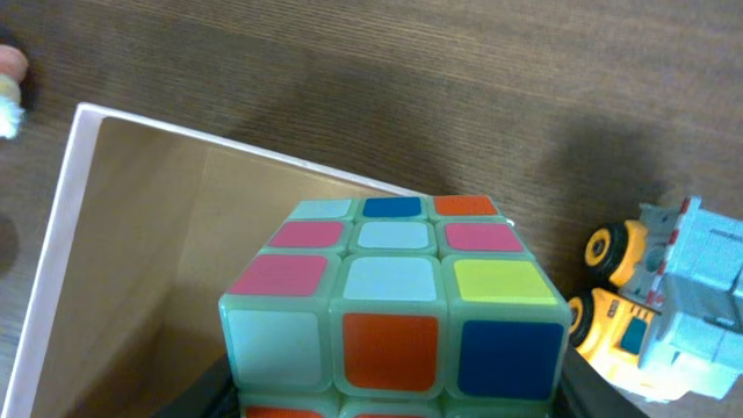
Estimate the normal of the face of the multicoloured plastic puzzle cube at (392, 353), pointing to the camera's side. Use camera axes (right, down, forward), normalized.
x=-0.06, y=0.34, z=-0.94
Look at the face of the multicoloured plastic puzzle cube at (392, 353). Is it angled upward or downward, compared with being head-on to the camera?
downward
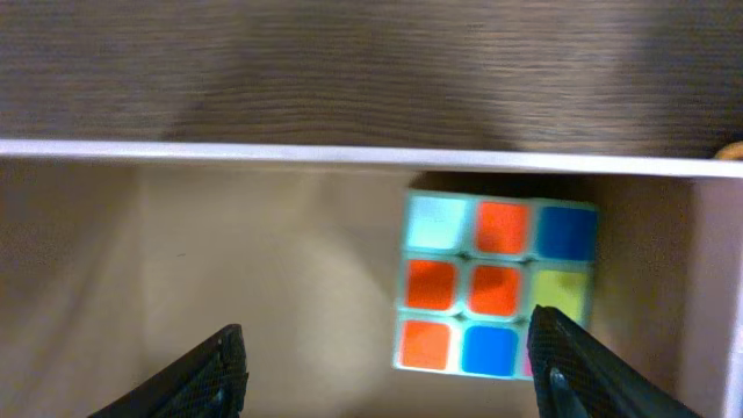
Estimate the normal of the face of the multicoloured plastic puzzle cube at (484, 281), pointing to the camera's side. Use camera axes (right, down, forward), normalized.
x=-0.06, y=0.10, z=-0.99
